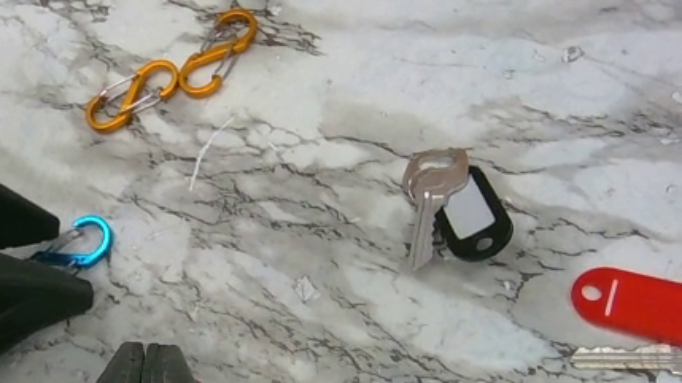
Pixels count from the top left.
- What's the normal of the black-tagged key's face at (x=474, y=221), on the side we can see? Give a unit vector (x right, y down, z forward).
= (-0.51, -0.62, -0.59)
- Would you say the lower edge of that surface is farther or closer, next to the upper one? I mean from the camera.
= closer
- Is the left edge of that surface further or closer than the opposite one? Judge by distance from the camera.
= further
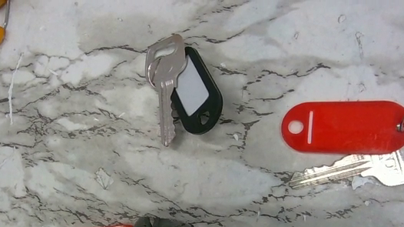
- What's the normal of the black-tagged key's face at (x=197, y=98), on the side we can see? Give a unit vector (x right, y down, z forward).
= (-0.66, -0.31, -0.68)
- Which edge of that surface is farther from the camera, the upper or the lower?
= upper
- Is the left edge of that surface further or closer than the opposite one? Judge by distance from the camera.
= further
